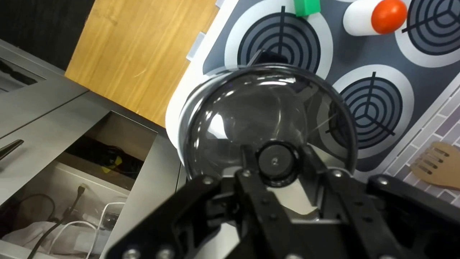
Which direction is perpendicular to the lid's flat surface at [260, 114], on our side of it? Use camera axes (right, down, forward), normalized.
x=0.00, y=0.11, z=-0.99
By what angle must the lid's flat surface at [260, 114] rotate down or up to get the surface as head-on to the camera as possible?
Turn it up by 3°.
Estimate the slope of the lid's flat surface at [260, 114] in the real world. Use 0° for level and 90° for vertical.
13°.
